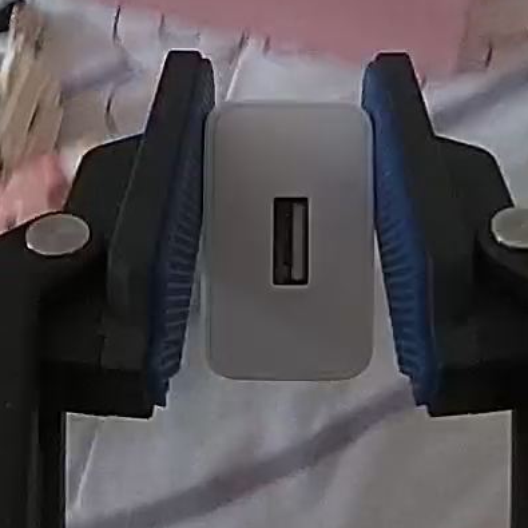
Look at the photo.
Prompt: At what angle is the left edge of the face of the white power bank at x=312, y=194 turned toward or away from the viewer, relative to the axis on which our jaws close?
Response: 0°

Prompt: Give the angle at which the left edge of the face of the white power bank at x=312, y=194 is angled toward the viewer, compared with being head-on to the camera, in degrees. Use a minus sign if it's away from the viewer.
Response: 3

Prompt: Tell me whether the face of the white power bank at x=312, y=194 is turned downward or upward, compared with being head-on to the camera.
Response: up

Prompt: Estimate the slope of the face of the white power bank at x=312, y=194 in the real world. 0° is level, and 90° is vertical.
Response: 10°

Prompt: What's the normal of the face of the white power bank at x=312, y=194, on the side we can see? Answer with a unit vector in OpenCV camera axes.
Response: (-0.01, -0.27, -0.96)

